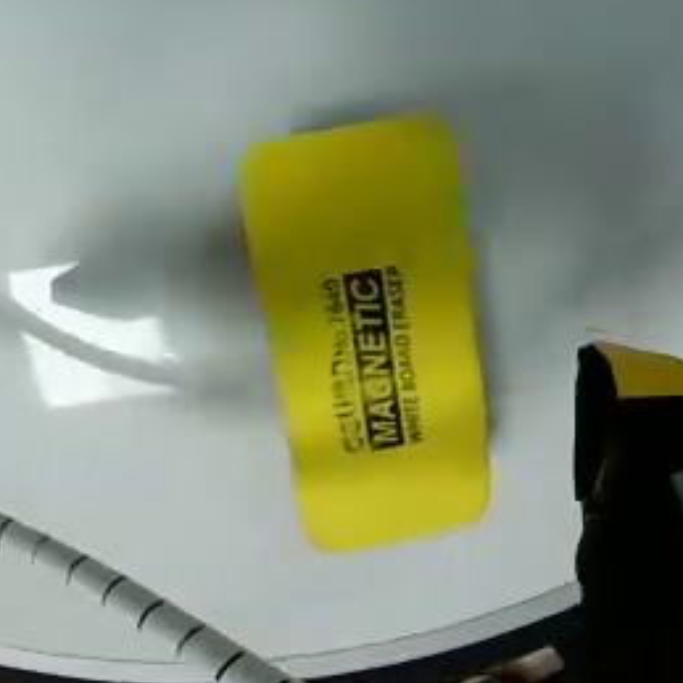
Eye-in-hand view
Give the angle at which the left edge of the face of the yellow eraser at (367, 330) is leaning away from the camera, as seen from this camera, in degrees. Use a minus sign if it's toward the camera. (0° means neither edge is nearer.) -6
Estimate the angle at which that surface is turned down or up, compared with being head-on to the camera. down by 17°
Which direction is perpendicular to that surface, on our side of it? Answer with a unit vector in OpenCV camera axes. x=0.06, y=0.31, z=-0.95
